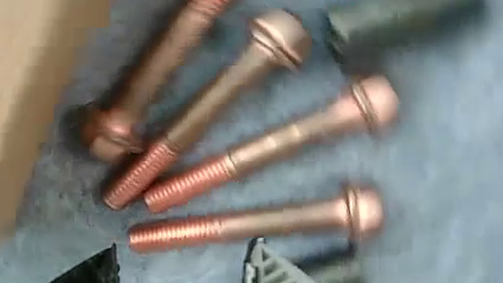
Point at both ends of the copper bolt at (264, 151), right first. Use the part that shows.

(395, 91) and (147, 205)

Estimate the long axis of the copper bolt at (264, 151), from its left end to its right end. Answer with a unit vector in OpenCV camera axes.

x=0.89, y=-0.42, z=-0.19

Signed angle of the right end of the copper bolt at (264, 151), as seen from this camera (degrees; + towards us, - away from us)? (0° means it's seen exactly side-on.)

11

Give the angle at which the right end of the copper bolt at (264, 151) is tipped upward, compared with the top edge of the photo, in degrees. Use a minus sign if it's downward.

25

